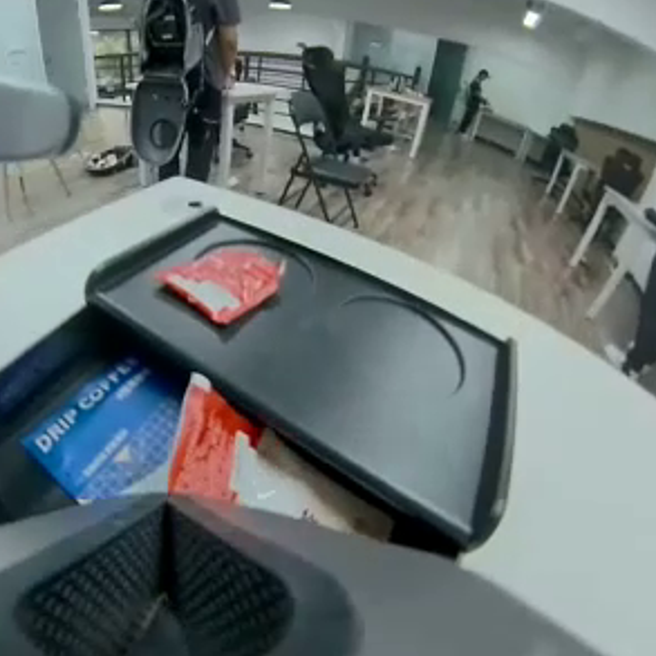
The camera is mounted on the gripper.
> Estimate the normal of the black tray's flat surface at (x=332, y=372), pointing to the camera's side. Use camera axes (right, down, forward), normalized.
x=0.29, y=-0.71, z=-0.64
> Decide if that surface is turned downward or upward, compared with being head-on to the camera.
Up.
